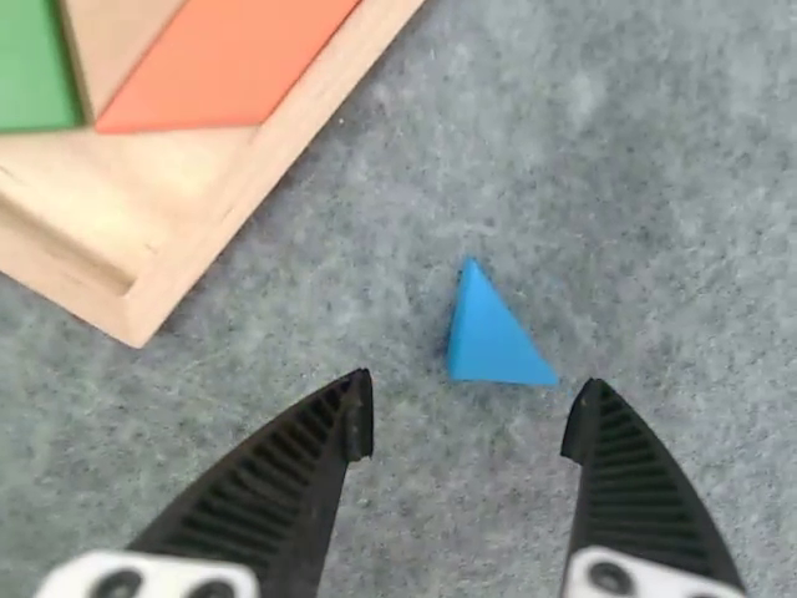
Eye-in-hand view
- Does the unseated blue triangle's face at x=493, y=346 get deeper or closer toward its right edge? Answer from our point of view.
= Deeper.
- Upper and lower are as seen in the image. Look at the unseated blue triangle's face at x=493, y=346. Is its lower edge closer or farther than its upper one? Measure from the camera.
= Farther.
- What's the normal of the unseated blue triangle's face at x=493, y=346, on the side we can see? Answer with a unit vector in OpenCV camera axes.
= (0.20, 0.27, -0.94)
